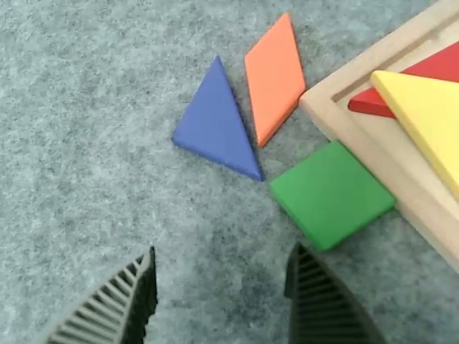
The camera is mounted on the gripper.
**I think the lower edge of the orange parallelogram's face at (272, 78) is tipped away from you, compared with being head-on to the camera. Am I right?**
nope

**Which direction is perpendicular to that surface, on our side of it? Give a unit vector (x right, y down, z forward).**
[-0.08, -0.39, -0.92]

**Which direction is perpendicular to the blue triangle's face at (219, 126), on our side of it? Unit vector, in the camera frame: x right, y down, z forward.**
[-0.16, -0.36, -0.92]

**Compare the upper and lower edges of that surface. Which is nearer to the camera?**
lower

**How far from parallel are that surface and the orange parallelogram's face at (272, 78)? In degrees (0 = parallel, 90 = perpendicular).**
5 degrees

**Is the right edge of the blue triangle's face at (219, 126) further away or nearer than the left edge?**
nearer

